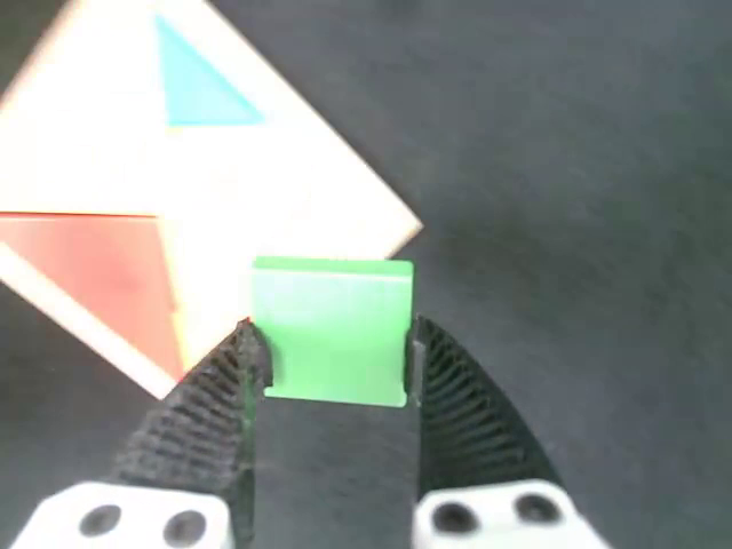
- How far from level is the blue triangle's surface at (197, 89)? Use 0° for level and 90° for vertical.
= 1 degree
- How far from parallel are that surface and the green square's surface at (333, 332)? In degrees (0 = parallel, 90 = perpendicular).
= 11 degrees
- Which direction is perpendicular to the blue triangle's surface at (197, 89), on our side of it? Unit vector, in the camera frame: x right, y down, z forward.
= [0.05, 0.31, -0.95]
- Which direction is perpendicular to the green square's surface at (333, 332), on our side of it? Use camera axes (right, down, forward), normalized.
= [-0.13, 0.27, -0.95]
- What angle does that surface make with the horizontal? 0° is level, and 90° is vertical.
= 11 degrees
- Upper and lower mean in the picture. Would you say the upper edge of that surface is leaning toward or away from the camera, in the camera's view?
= Toward
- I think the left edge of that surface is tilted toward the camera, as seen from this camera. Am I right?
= No
